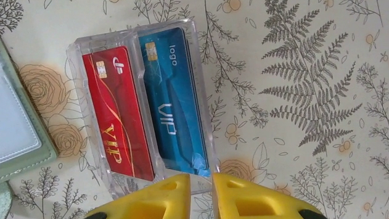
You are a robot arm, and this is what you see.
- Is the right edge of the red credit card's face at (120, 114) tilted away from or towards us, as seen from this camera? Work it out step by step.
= Normal (right, down, forward): [-0.54, 0.30, -0.79]
Result: Towards
